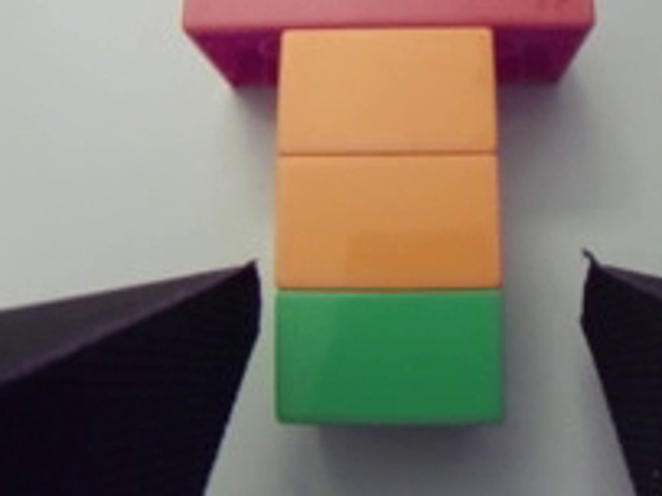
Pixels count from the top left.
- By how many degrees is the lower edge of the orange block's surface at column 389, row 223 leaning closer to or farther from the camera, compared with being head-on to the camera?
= closer by 7°
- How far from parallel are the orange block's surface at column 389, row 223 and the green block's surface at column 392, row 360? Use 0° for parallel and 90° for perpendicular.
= 4°
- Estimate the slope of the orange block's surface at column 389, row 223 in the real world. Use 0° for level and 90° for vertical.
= 2°
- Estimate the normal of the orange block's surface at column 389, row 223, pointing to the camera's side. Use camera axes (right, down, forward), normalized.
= [-0.11, -0.09, -0.99]
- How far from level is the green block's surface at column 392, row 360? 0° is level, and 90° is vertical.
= 2°
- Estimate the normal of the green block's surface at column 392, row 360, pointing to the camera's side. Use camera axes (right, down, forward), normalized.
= [-0.11, -0.02, -0.99]
